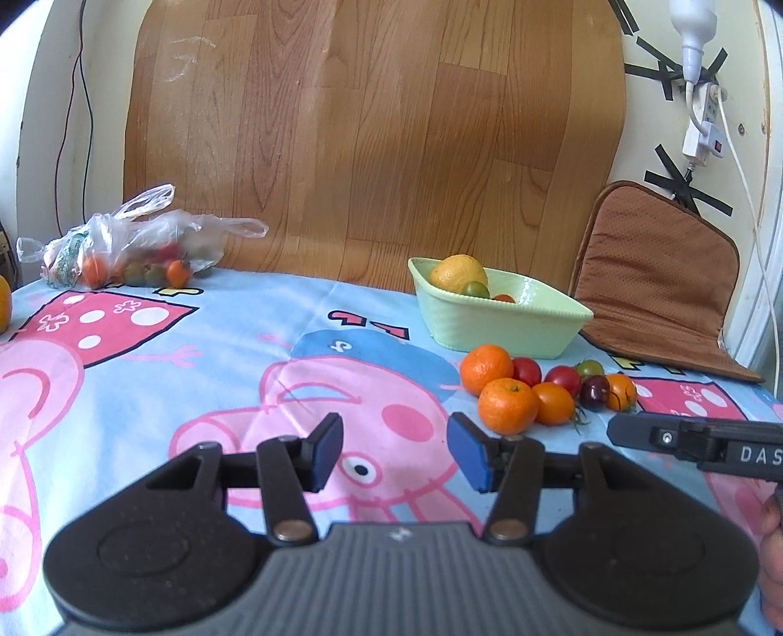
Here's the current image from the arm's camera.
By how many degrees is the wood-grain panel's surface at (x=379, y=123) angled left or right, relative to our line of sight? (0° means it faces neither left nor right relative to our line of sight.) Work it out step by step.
Normal (right, down, forward): x=-0.08, y=0.42, z=-0.90
Result: Left by 7°.
